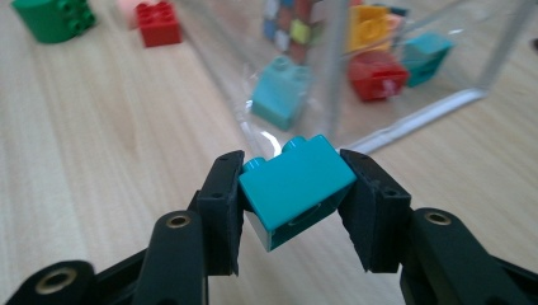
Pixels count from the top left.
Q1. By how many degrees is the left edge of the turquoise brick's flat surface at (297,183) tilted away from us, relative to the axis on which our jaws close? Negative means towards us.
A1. 0

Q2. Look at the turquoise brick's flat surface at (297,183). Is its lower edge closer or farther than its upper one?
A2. closer

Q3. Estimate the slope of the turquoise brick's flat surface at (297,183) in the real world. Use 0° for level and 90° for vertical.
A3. 8°

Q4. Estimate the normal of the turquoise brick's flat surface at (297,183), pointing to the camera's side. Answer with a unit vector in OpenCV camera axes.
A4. [0.00, -0.47, -0.88]

